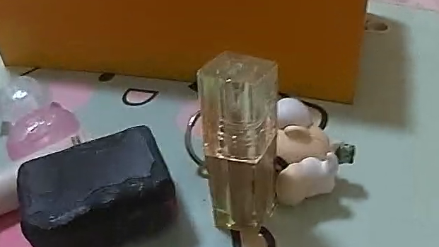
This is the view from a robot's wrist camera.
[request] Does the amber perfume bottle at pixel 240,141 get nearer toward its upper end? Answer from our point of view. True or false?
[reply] true
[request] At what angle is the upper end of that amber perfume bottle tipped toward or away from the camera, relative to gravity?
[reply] away by 4 degrees
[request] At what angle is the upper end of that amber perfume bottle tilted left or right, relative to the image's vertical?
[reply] left by 2 degrees
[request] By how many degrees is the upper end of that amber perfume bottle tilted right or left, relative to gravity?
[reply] 0 degrees
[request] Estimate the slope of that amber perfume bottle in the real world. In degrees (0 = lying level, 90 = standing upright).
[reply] 86 degrees
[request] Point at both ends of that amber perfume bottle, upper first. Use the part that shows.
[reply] 237,52 and 244,230
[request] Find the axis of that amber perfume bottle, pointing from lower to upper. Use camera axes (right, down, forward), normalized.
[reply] (-0.06, -0.82, -0.58)
